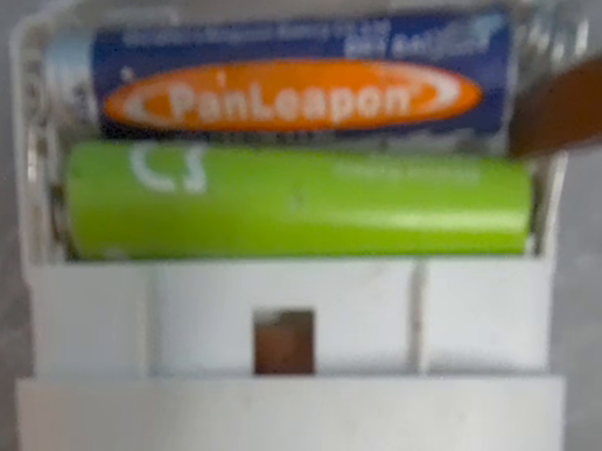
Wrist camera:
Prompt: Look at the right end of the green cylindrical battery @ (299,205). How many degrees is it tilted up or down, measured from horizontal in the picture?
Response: 1° down

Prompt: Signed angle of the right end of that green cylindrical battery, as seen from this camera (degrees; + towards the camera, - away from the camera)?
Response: 2

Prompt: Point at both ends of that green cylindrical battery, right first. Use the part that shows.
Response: (532,209) and (64,201)

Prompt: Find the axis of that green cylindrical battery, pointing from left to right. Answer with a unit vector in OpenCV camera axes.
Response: (1.00, 0.02, -0.03)

